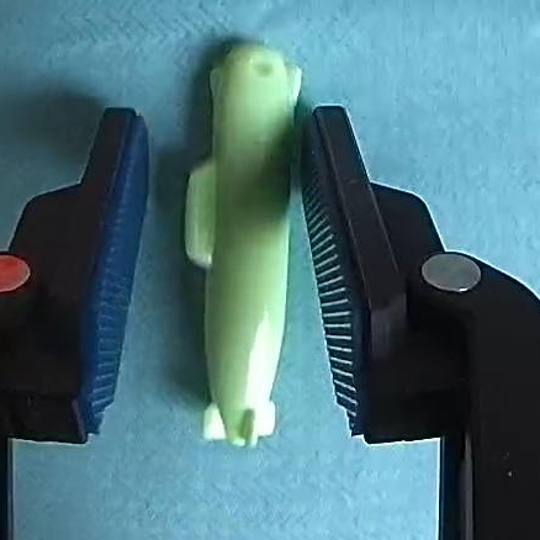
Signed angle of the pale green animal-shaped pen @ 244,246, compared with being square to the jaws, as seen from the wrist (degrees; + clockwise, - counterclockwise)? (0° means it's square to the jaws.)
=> 3
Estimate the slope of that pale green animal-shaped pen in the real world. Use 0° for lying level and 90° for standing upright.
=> 1°
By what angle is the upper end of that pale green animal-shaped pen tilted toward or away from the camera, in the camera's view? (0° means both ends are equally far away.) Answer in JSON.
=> {"direction": "toward", "degrees": 5}
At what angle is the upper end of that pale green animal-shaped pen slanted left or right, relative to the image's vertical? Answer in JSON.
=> {"direction": "right", "degrees": 3}
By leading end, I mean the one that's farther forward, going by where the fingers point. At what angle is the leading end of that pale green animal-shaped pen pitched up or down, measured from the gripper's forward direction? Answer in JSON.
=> {"direction": "up", "degrees": 56}
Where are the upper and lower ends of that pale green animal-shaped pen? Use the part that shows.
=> 254,44 and 233,445
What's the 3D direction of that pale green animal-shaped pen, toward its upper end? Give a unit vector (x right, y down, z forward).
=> [0.04, -0.99, -0.11]
